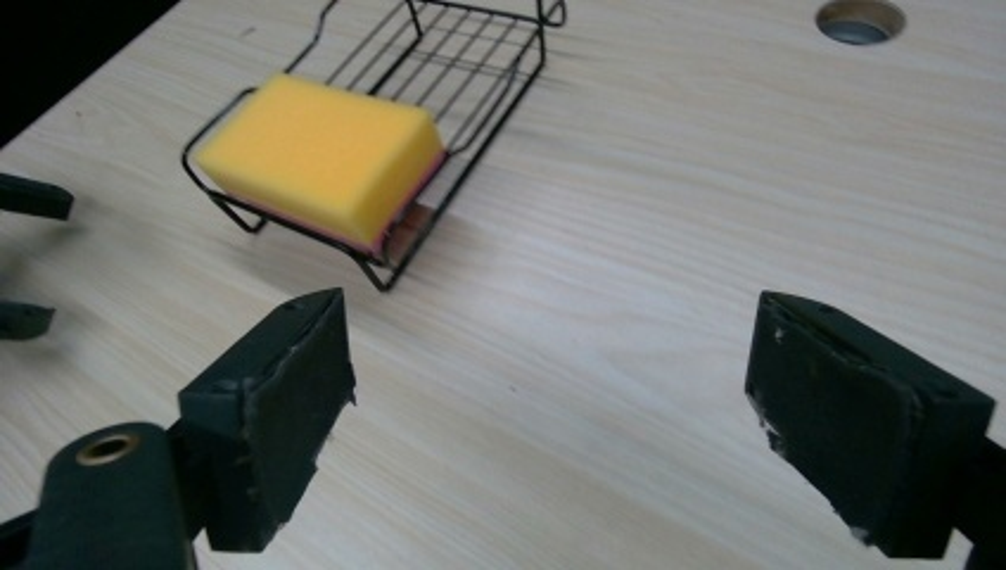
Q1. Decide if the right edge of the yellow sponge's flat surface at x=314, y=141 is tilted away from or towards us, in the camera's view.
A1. Towards us.

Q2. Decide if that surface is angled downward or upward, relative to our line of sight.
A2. Upward.

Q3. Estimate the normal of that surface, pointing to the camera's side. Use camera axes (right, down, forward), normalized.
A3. x=-0.17, y=-0.46, z=-0.87

